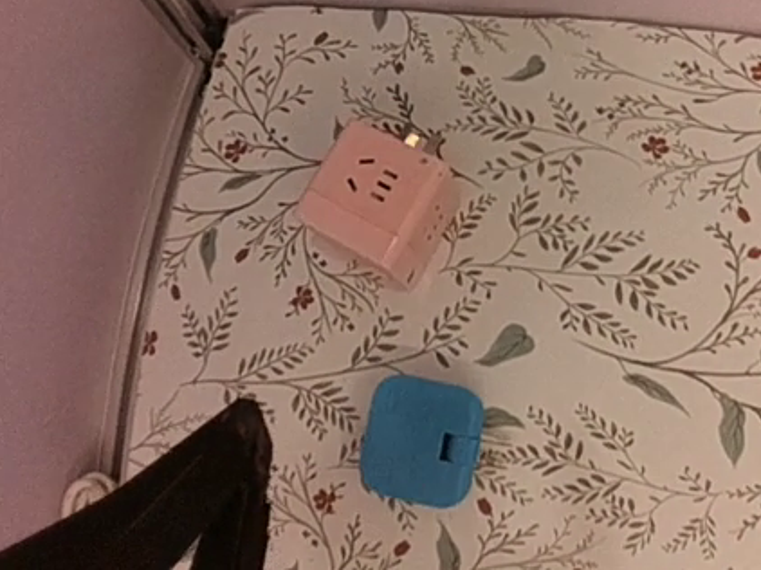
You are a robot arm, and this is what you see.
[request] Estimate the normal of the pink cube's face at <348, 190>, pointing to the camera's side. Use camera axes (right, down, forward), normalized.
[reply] x=-0.23, y=-0.17, z=-0.96
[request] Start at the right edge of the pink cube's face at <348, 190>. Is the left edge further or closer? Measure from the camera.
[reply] Further.
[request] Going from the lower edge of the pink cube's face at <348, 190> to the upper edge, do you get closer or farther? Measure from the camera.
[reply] Farther.
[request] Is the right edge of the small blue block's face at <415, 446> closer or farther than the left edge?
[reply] Closer.
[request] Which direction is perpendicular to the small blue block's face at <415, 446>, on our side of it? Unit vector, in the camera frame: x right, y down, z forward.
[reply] x=-0.20, y=-0.15, z=-0.97
